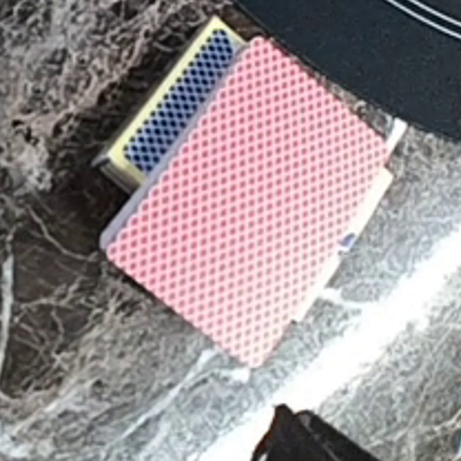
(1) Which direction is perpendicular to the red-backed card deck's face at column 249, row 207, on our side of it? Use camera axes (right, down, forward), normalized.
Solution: [0.38, -0.02, -0.93]
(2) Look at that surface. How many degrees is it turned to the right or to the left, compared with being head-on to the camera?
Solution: 24 degrees to the right
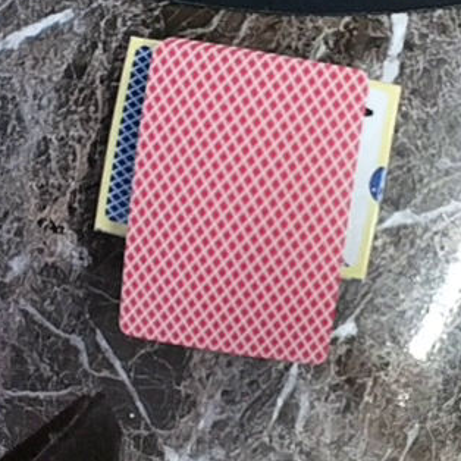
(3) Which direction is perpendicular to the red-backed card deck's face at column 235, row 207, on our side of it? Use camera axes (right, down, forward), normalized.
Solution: [-0.10, 0.15, -0.98]
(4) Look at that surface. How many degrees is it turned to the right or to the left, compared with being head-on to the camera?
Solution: 5 degrees to the left
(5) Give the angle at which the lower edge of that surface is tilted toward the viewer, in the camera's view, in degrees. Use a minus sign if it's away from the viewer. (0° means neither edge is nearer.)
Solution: -6
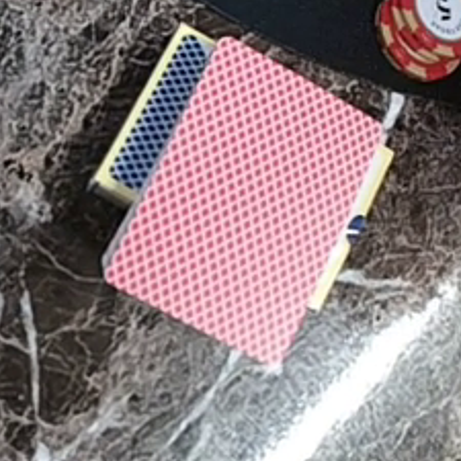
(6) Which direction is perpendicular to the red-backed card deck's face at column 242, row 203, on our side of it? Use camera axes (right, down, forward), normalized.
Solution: [0.25, -0.05, -0.97]
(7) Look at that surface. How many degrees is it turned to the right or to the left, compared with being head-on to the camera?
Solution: 15 degrees to the right
